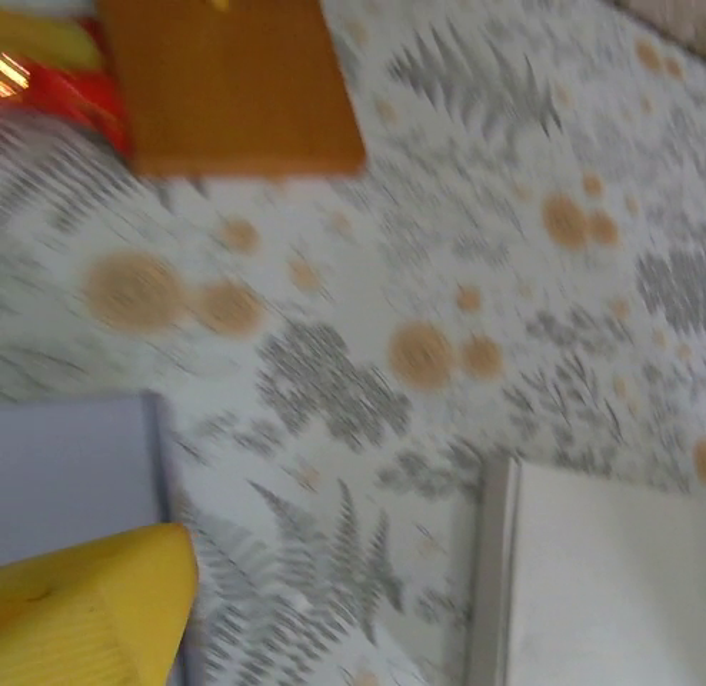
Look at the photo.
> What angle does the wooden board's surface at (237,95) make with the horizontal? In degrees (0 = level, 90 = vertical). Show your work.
Normal (right, down, forward): [0.37, -0.26, -0.89]
Up: [0.36, -0.27, -0.89]
Result: 1°
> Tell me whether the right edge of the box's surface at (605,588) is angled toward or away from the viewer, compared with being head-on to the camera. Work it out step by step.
Normal (right, down, forward): [0.36, -0.26, -0.90]
Result: away from the viewer
